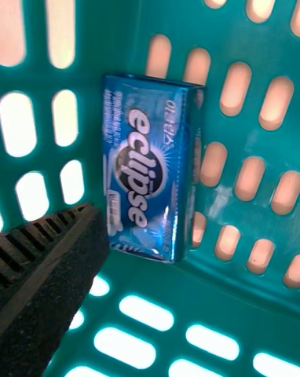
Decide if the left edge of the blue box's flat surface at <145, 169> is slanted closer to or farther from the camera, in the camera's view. Farther.
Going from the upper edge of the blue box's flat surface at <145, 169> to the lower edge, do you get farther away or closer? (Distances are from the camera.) Farther away.
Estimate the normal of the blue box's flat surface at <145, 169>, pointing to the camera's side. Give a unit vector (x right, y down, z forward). [-0.43, 0.34, -0.84]
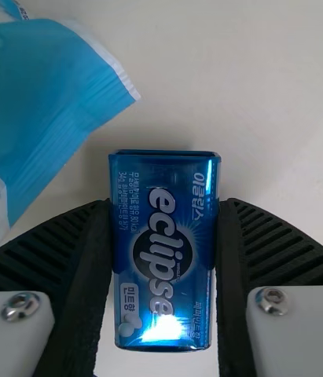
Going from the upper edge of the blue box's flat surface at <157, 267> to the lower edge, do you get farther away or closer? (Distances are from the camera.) Farther away.
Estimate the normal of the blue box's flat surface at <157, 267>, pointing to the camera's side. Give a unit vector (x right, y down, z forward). [-0.09, 0.14, -0.99]
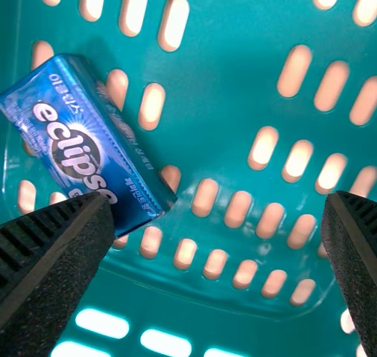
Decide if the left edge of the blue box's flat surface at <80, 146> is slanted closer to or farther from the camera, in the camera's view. Farther.
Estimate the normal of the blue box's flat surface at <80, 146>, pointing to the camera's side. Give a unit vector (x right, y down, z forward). [-0.20, 0.33, -0.92]
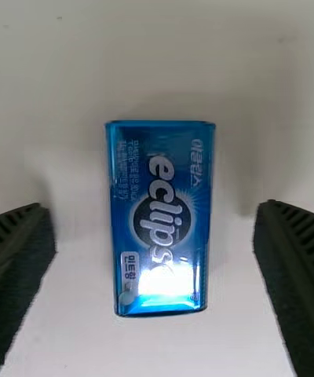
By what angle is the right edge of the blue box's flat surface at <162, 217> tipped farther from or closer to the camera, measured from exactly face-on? 4° farther.
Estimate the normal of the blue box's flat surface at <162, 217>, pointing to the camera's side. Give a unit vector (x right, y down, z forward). [0.05, 0.27, -0.96]
